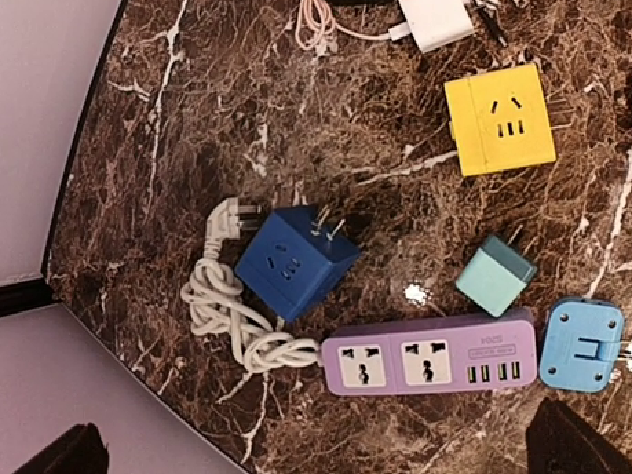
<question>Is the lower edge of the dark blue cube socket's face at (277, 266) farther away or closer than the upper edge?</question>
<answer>farther away</answer>
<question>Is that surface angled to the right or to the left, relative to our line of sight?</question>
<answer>to the left</answer>
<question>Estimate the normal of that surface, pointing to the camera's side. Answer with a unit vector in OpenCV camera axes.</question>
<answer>x=-0.41, y=0.13, z=-0.90</answer>
